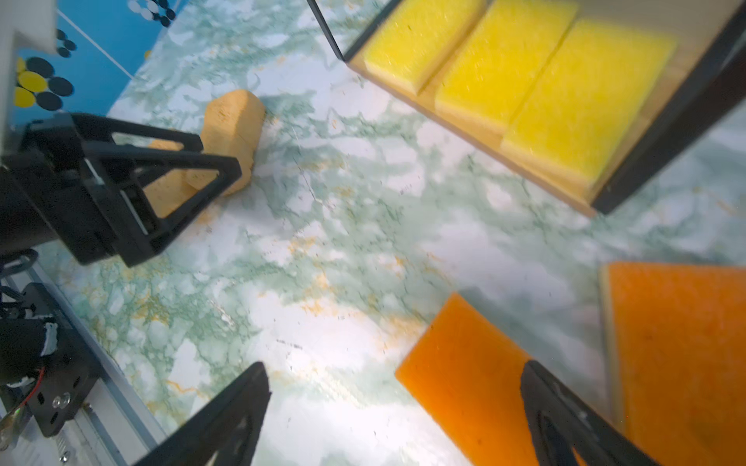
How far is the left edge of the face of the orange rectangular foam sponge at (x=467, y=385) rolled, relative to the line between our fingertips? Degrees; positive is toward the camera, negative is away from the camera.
-16
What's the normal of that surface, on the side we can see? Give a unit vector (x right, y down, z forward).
x=-0.34, y=-0.28, z=-0.90
